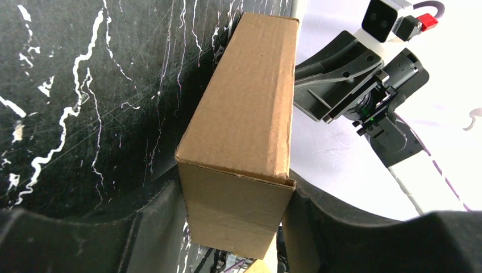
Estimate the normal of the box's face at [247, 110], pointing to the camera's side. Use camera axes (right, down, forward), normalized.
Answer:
x=0.10, y=-0.67, z=-0.74
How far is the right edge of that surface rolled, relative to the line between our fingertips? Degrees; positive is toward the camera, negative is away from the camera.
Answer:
-5
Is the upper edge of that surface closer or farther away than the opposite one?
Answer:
Farther away
